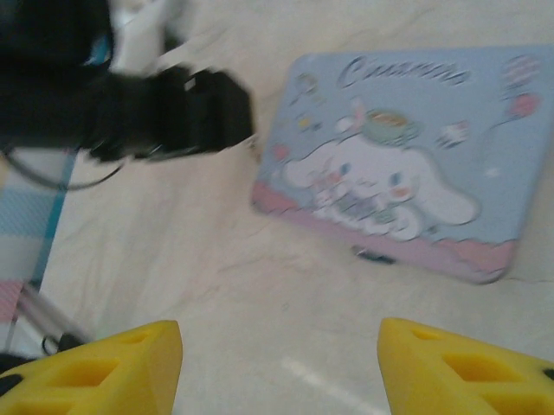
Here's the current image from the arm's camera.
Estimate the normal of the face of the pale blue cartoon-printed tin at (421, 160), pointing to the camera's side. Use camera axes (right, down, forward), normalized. x=-0.57, y=-0.16, z=-0.81
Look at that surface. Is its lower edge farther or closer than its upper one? Closer.
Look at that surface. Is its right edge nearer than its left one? Yep.
